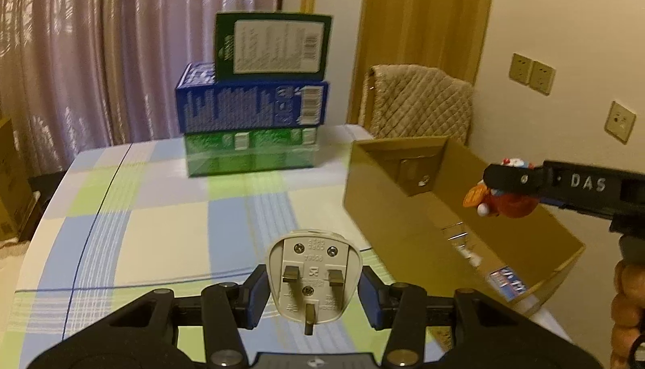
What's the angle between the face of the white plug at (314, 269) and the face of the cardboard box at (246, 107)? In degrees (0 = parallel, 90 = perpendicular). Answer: 50°
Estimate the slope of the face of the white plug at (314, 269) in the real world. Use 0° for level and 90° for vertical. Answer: 44°
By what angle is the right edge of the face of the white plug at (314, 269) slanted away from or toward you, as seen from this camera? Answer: 0°
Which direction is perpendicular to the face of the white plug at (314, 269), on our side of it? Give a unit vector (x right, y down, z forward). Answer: (0.02, -0.22, -0.98)
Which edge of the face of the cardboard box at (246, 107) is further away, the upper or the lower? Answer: the lower edge
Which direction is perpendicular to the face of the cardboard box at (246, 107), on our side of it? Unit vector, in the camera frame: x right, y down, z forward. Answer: (0.31, 0.55, -0.77)
